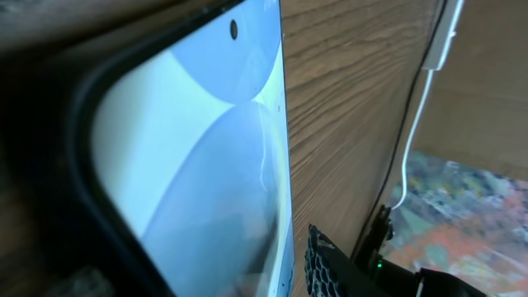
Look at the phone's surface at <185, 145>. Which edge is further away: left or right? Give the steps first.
Normal (right, down, forward): (0.83, 0.22, -0.51)
Result: right
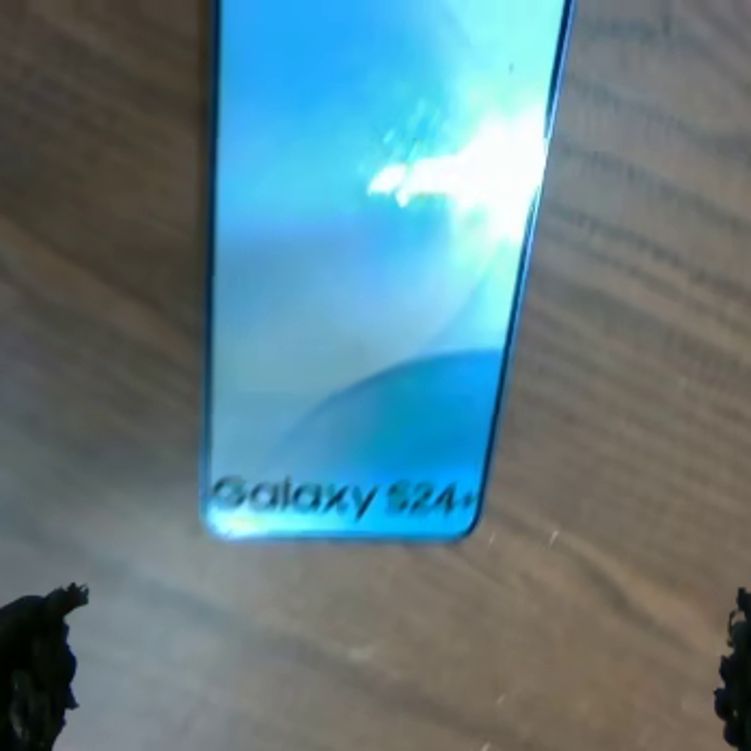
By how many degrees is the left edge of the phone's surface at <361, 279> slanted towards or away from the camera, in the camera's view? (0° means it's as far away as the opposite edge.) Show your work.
Normal (right, down, forward): (0.09, 0.35, -0.93)
Result: 4° towards
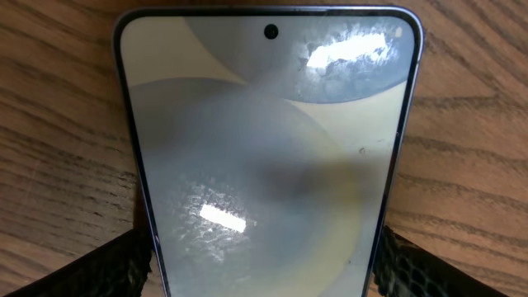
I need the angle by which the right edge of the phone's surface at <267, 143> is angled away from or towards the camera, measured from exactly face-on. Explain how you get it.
Normal (right, down, forward): (0.01, 0.39, -0.92)
Result: 2° away
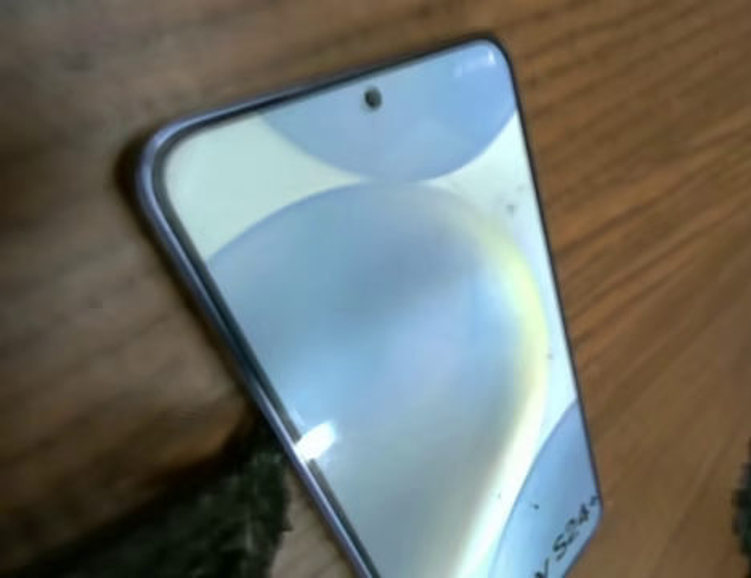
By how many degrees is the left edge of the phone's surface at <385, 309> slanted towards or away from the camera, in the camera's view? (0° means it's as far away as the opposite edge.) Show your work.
Normal (right, down, forward): (0.53, 0.20, -0.83)
Result: 34° towards
